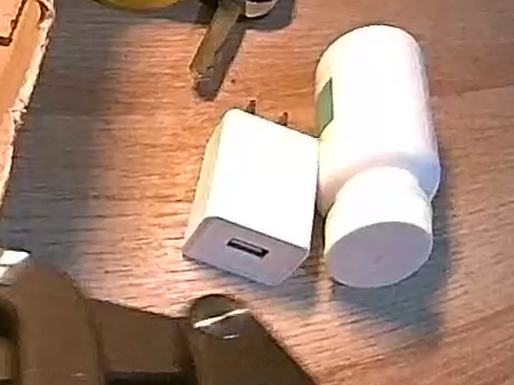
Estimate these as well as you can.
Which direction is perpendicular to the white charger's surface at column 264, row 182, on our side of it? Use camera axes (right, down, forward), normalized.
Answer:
x=0.43, y=-0.53, z=-0.73
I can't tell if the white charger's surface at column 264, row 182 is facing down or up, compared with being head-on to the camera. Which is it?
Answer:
up
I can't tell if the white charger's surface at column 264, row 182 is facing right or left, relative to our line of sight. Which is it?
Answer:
right
